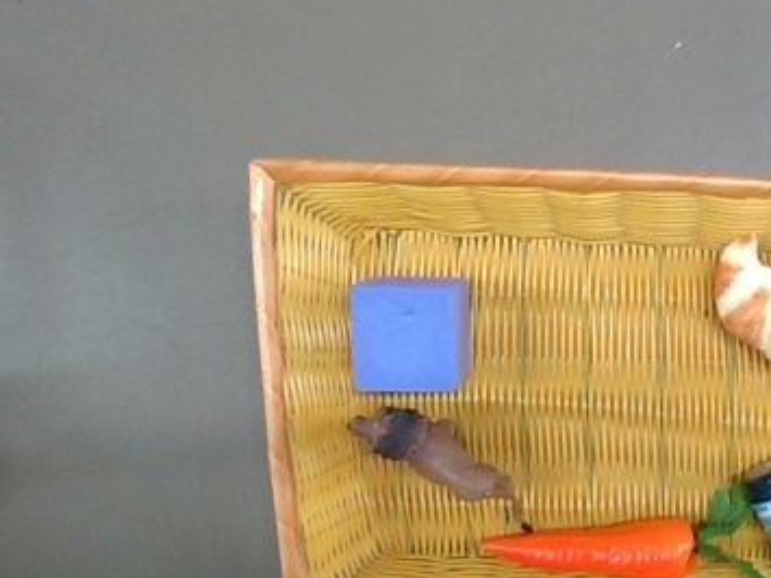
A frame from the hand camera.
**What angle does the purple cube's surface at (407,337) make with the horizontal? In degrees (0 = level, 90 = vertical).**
4 degrees

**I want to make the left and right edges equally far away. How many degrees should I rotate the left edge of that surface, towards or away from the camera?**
turn it 15 degrees towards the camera

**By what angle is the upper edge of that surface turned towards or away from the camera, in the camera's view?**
4 degrees towards

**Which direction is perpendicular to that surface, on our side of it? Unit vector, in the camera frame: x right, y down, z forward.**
x=-0.28, y=0.02, z=-0.96

